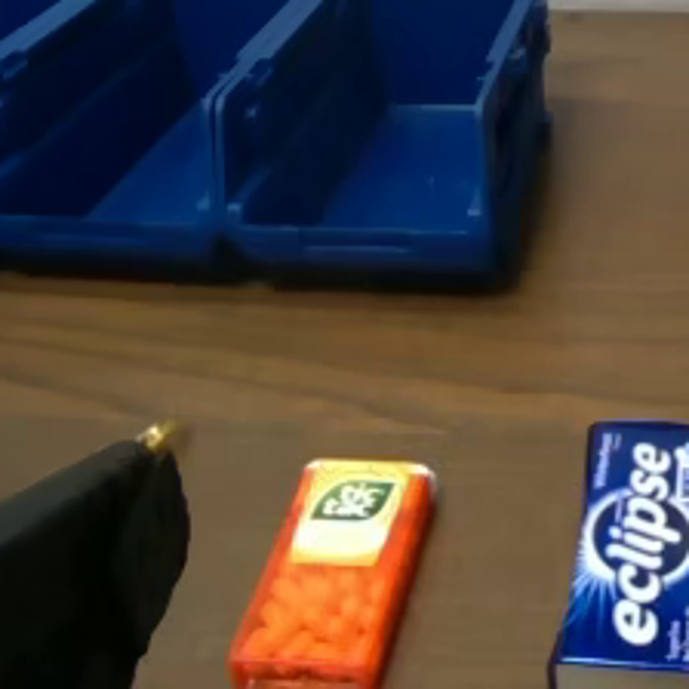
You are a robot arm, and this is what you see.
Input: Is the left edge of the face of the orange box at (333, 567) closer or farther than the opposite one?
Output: Farther
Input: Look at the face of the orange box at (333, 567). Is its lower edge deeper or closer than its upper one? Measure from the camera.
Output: Closer
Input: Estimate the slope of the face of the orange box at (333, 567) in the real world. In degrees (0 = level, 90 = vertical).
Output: 1°
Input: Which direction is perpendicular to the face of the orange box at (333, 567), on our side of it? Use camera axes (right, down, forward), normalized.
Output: [-0.16, -0.75, -0.64]
